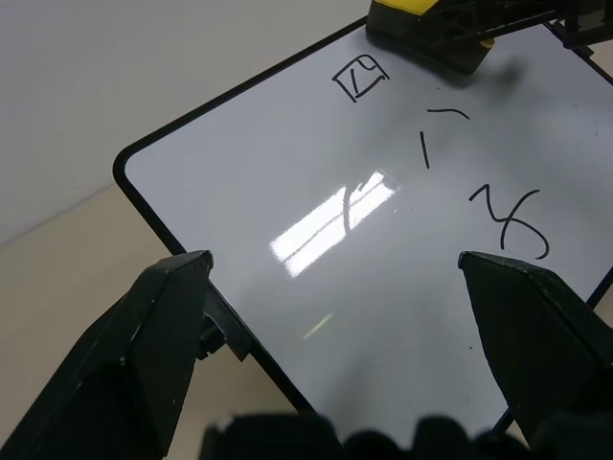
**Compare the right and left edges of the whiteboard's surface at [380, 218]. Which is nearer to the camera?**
The left edge.

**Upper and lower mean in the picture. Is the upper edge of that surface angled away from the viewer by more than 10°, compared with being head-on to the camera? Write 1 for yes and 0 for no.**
1

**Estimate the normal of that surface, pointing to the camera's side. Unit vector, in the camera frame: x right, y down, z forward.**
x=0.15, y=-0.34, z=-0.93

